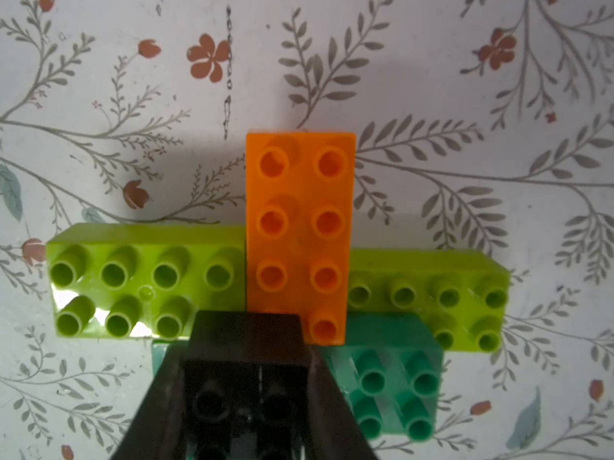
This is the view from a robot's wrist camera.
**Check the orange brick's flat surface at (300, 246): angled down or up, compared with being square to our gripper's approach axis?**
up

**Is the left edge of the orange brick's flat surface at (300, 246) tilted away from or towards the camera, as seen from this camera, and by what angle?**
7° towards

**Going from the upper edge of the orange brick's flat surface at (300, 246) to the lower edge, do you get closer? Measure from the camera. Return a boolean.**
false

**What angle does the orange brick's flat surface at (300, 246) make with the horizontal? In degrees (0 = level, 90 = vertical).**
3°

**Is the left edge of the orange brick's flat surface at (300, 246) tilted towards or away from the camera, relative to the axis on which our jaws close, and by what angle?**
2° away

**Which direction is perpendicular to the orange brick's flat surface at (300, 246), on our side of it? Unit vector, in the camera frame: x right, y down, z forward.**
(0.14, 0.29, -0.95)

